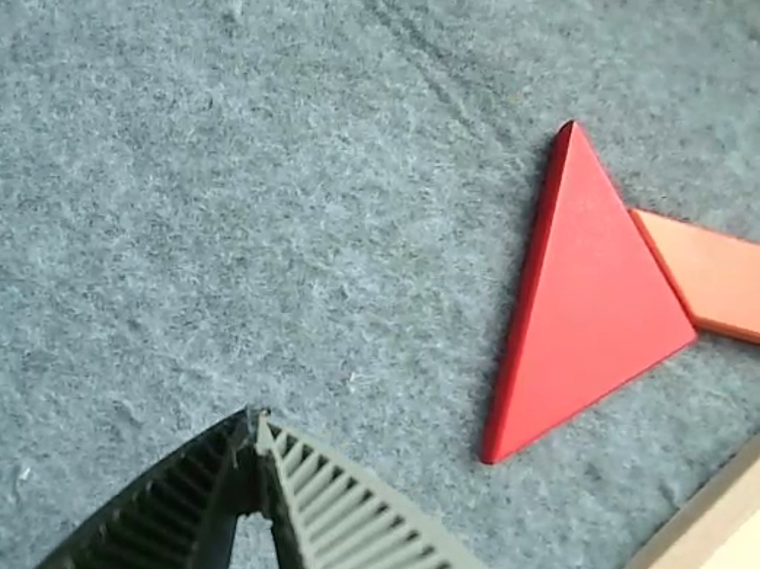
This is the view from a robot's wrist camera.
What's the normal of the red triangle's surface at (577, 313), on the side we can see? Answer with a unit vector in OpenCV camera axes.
[0.25, -0.18, -0.95]
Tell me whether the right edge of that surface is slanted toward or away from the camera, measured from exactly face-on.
Away
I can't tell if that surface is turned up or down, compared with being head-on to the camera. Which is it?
Up
